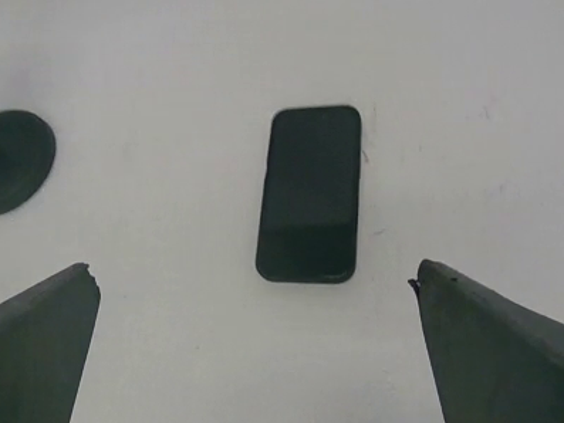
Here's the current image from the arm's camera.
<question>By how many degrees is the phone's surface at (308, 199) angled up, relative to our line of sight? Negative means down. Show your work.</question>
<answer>Normal (right, down, forward): [-0.23, -0.39, -0.89]
Result: 24</answer>
